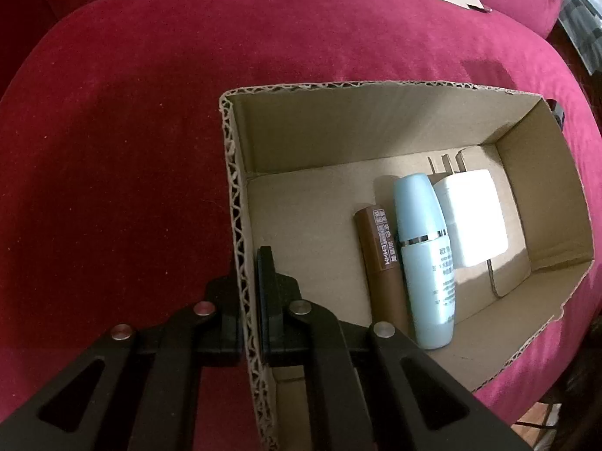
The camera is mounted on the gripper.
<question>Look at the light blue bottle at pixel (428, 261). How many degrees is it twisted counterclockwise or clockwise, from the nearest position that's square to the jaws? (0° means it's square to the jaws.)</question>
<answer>counterclockwise by 6°</answer>
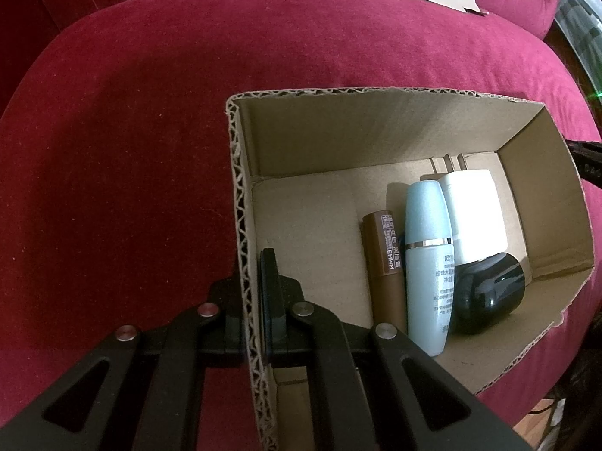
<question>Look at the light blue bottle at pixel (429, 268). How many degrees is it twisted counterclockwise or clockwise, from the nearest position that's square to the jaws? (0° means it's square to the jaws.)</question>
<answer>clockwise by 2°</answer>
